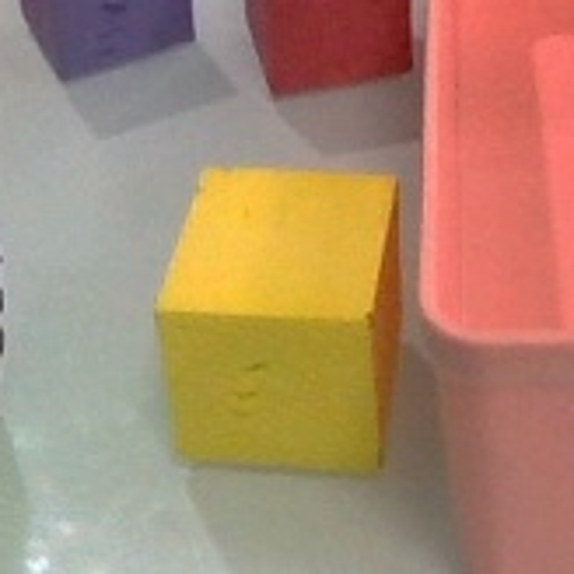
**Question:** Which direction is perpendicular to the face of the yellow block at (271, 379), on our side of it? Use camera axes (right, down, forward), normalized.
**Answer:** (-0.20, 0.70, -0.68)

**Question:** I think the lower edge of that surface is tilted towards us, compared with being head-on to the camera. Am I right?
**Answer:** No.

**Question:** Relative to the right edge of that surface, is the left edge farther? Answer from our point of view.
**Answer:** Yes.

